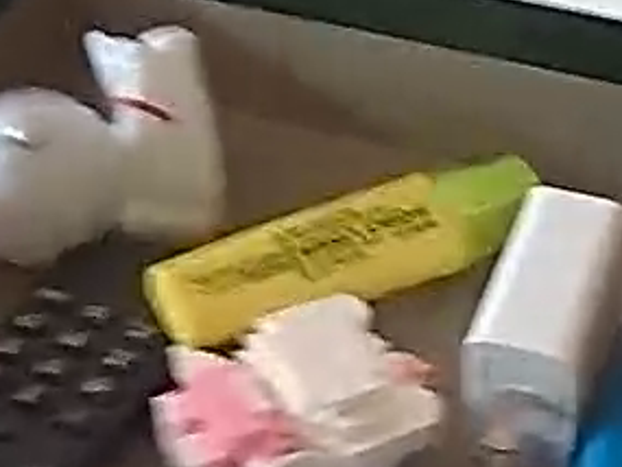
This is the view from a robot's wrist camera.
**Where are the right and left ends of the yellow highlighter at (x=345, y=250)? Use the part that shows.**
(x=540, y=190) and (x=150, y=308)

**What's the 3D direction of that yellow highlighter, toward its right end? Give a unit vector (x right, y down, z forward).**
x=0.88, y=-0.26, z=0.40

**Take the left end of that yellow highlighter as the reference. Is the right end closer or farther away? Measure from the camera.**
Farther away

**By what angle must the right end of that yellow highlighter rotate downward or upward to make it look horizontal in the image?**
Turn it downward by 17°

